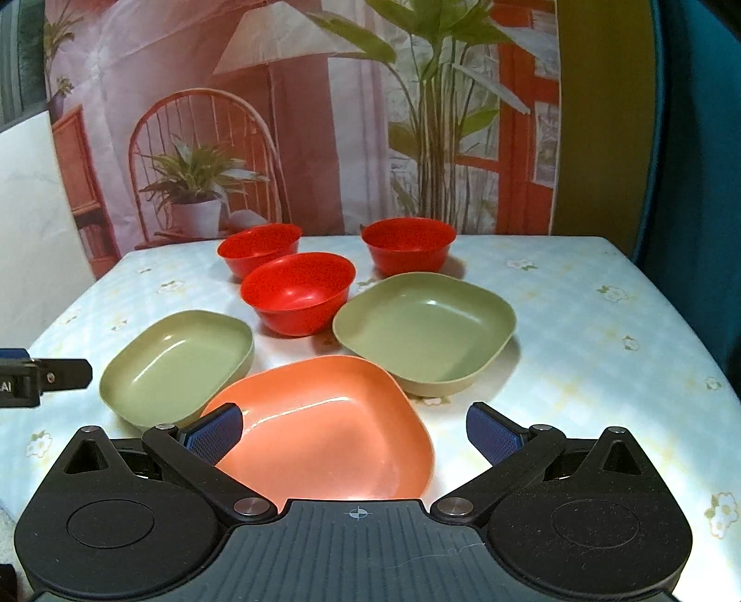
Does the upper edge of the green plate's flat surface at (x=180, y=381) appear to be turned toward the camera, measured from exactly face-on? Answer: no
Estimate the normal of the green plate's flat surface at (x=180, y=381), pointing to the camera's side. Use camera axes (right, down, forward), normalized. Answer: [-0.04, -0.81, -0.59]
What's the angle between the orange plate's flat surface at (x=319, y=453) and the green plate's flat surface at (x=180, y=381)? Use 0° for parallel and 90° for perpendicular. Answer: 1°
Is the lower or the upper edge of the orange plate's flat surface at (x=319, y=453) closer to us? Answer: lower
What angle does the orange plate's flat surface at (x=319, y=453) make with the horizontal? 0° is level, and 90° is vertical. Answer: 3°
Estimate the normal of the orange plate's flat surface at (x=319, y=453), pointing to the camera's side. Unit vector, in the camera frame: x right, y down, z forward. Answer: [-0.06, -0.81, -0.58]
